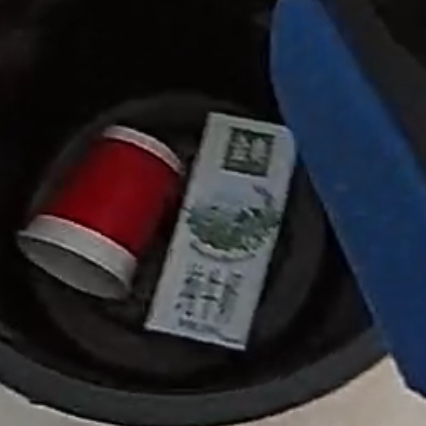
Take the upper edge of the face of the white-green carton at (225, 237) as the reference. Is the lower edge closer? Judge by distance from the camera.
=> yep
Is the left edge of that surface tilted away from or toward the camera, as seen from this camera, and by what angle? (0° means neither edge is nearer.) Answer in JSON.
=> {"direction": "toward", "degrees": 5}
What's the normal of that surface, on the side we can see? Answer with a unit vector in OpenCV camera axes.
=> [0.07, -0.23, -0.97]
